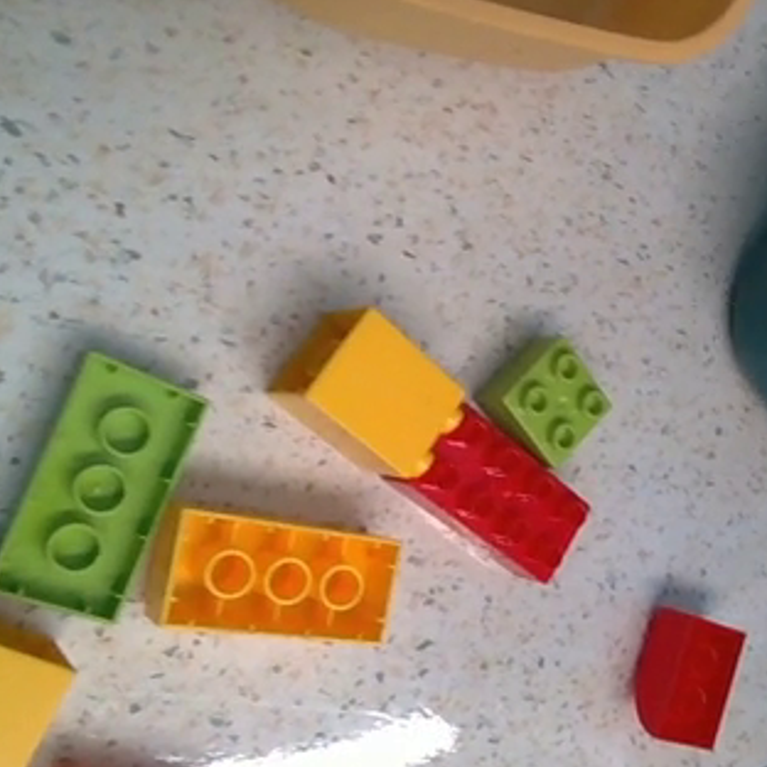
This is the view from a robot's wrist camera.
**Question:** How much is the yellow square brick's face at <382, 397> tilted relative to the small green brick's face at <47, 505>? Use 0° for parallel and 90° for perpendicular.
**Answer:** 3 degrees

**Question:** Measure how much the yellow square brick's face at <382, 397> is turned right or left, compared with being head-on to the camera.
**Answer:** 24 degrees right

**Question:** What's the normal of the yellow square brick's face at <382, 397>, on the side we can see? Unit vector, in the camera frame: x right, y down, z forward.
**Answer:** (0.41, 0.03, -0.91)

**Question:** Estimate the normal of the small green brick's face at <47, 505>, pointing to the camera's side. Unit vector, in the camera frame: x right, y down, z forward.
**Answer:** (0.39, -0.02, -0.92)

